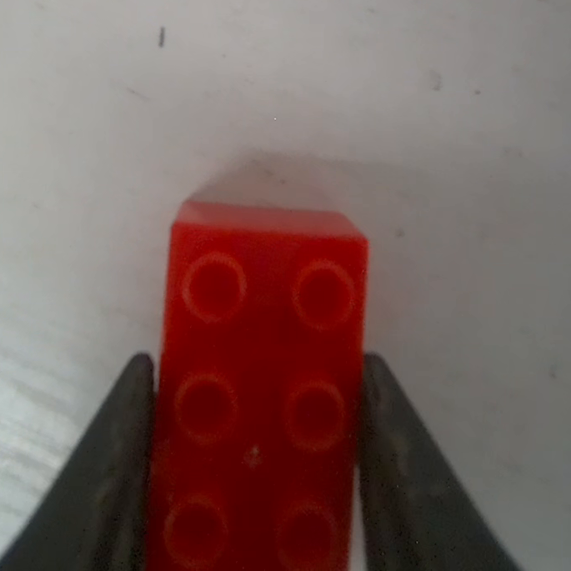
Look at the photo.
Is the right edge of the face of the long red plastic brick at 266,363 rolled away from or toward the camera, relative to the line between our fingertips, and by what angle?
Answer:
5° away from the camera
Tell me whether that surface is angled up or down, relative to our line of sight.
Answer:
down
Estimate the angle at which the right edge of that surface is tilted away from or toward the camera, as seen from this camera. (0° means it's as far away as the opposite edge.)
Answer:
8° away from the camera
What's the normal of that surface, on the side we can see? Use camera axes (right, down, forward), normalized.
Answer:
x=0.16, y=0.27, z=-0.95
